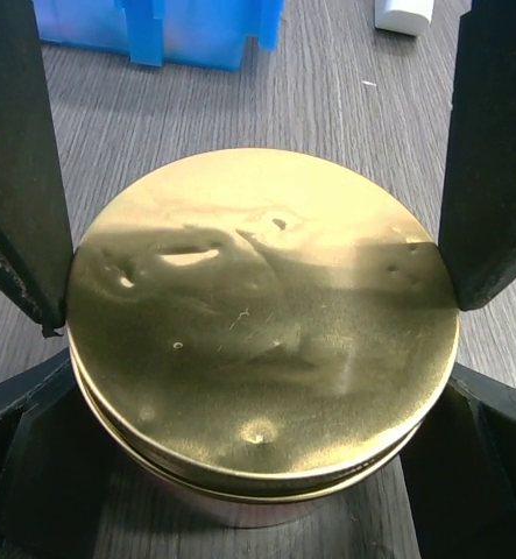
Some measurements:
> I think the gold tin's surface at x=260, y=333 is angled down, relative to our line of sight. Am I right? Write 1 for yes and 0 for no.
0
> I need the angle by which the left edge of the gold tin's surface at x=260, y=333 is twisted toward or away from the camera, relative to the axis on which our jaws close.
Toward by 3 degrees.
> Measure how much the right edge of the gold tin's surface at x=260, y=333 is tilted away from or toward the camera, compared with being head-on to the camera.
Away by 4 degrees.
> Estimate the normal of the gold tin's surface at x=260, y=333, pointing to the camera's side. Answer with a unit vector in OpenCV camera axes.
[0.05, -0.55, -0.84]
